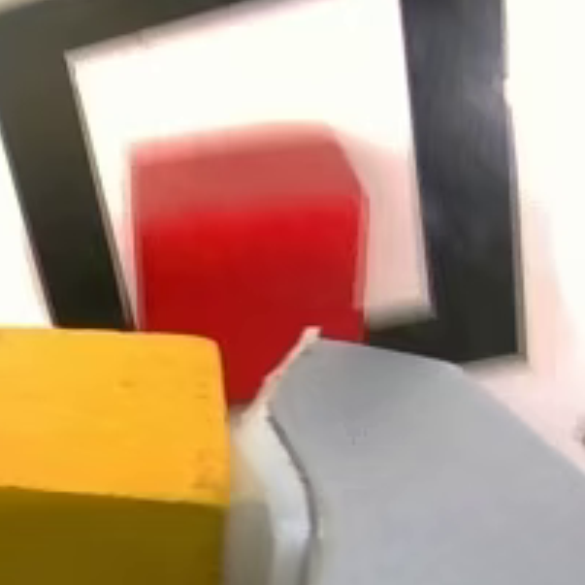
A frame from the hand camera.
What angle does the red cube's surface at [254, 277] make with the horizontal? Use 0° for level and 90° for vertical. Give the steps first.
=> Normal (right, down, forward): (0.16, 0.37, -0.92)
Up: (0.14, 0.41, -0.90)
Result: 3 degrees.
